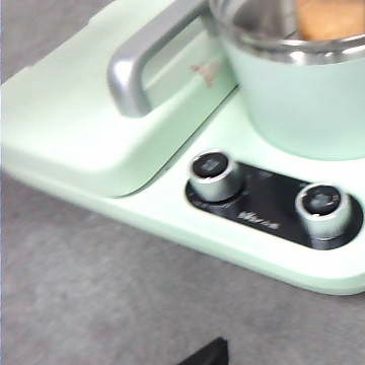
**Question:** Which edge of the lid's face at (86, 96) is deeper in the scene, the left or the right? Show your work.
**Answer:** Normal (right, down, forward): x=-0.35, y=-0.68, z=-0.65
Result: Left

